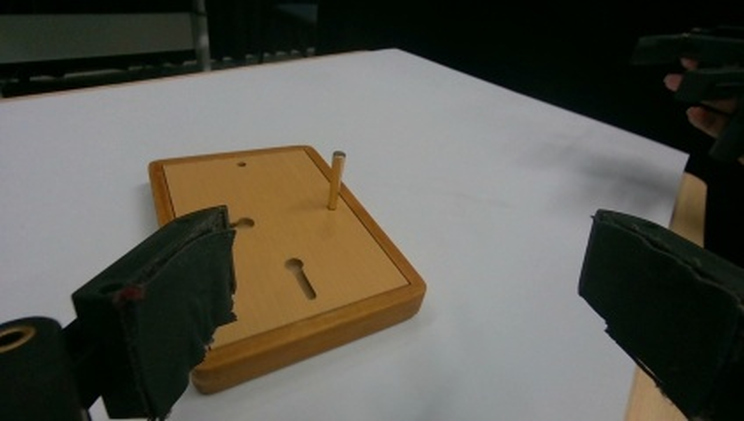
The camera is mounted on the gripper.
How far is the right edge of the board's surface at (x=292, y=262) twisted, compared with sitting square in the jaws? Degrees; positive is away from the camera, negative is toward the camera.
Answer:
9
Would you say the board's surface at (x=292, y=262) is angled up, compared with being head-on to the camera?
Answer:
Yes.
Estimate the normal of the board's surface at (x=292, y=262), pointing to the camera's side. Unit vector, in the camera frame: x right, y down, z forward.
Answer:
x=0.16, y=-0.79, z=-0.59
